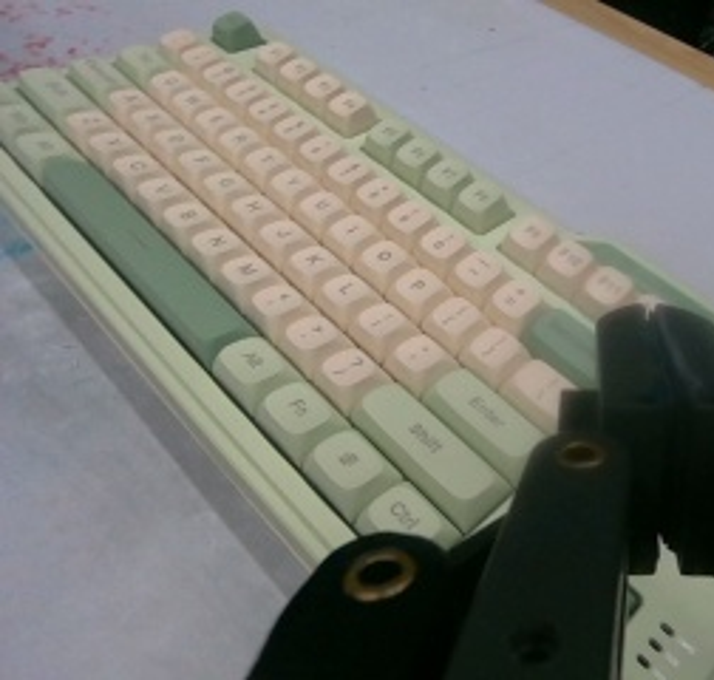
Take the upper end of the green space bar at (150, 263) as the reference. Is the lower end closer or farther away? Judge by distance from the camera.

Closer

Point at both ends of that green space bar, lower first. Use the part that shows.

(233, 350) and (51, 160)

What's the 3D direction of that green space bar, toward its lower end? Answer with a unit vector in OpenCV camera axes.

x=0.57, y=0.56, z=-0.60

